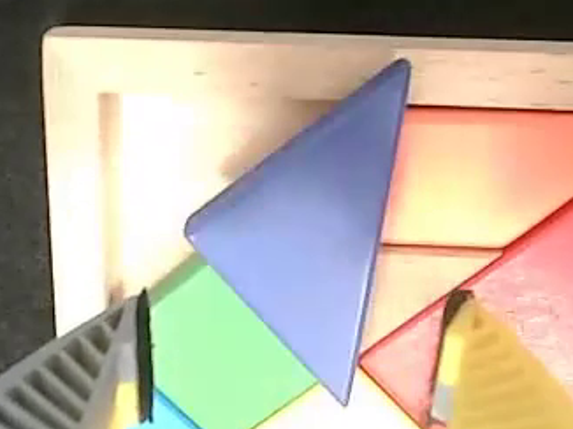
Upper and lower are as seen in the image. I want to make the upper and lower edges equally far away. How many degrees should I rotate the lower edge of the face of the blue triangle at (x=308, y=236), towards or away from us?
Turn it 23° towards us
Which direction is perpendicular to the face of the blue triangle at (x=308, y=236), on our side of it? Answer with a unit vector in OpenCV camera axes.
(-0.01, 0.37, -0.93)
